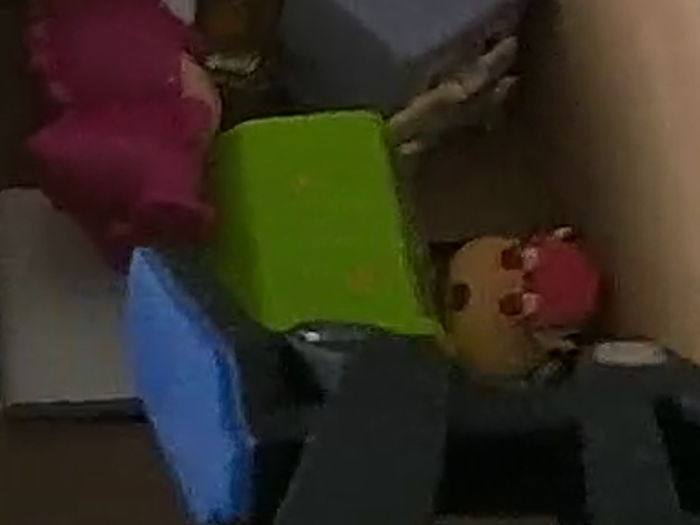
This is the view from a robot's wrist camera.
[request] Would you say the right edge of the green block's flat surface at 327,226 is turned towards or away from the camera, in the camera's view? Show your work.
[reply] Normal (right, down, forward): (0.21, -0.40, -0.89)
Result: Away from the camera.
